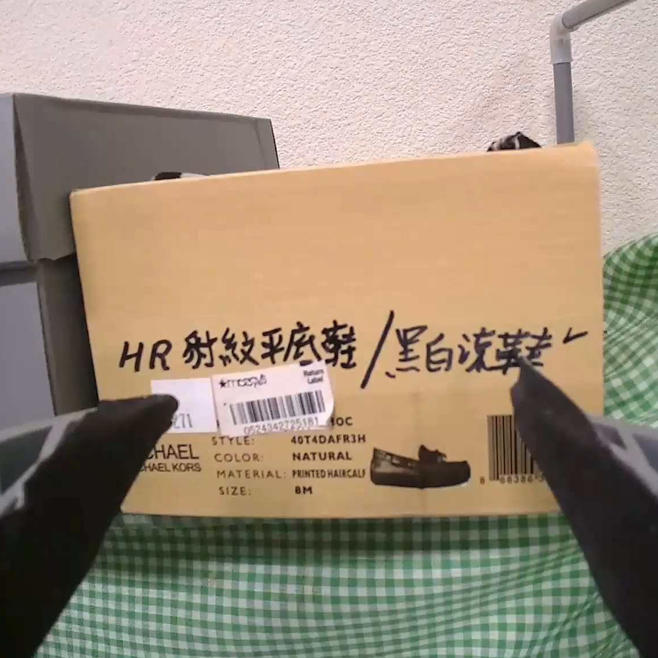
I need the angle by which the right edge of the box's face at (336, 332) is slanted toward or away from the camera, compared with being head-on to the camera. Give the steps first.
Normal (right, down, forward): (-0.10, 0.25, -0.96)
Result: 5 degrees toward.
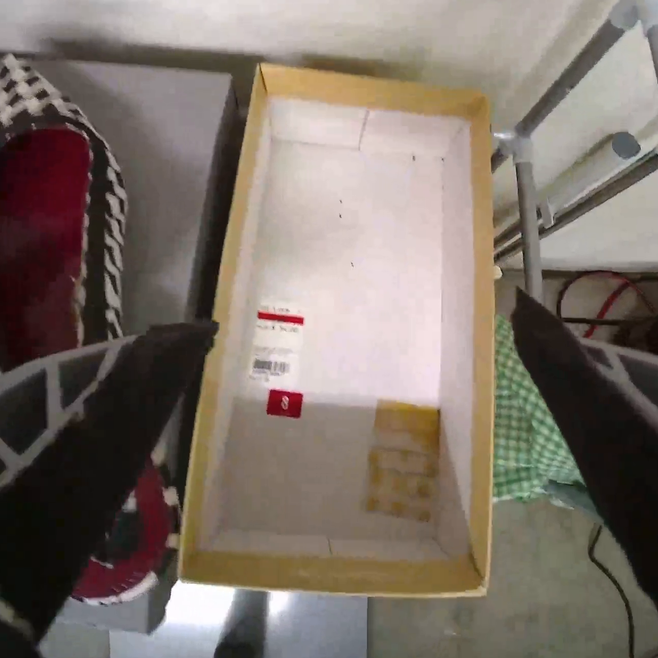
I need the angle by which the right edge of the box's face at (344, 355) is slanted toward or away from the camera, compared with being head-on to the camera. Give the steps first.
Normal (right, down, forward): (0.08, -0.11, -0.99)
Result: 7 degrees away.
